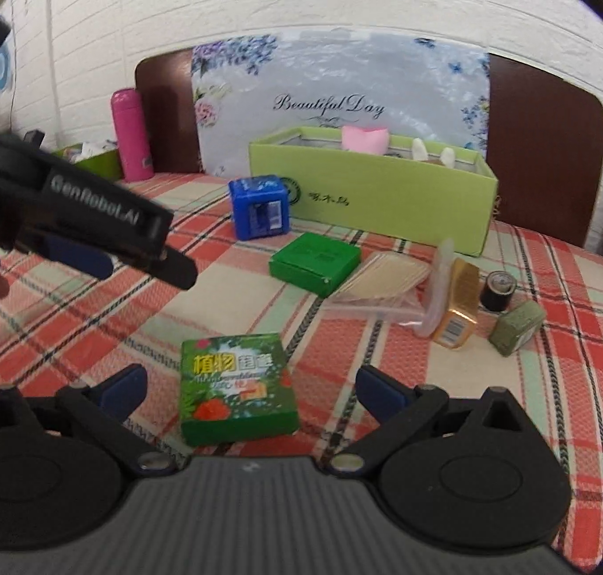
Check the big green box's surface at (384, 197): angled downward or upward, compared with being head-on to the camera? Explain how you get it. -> Normal (right, down, forward): [-0.39, 0.56, -0.73]
Result: Down.
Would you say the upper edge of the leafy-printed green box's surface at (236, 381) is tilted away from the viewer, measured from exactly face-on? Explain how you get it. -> Normal (right, down, forward): [0.04, -0.82, -0.57]
Result: Yes.
